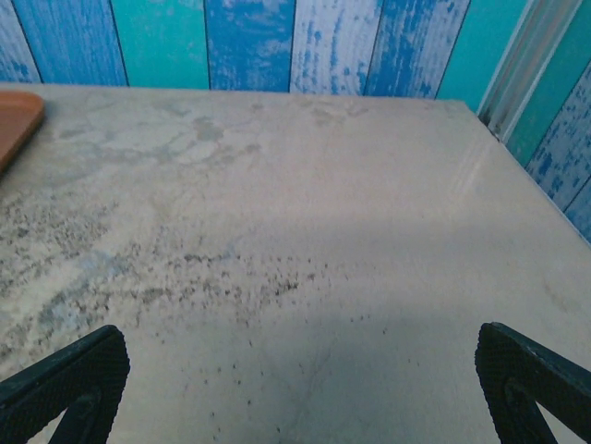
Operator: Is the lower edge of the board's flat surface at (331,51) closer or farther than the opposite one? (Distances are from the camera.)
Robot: farther
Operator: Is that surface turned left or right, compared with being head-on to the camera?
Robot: right
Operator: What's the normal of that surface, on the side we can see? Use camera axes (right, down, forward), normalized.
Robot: [0.08, 0.67, -0.74]
